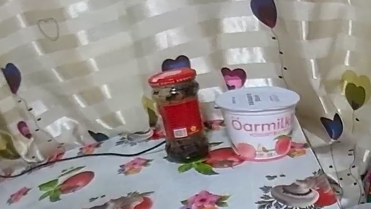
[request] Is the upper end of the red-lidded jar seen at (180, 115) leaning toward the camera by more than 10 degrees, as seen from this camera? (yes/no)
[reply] yes
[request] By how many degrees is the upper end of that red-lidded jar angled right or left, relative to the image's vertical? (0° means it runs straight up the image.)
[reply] left by 12 degrees
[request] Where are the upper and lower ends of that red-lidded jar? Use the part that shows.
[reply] (170, 69) and (190, 160)
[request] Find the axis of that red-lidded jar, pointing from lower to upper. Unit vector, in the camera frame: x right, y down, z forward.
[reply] (-0.19, -0.94, -0.28)
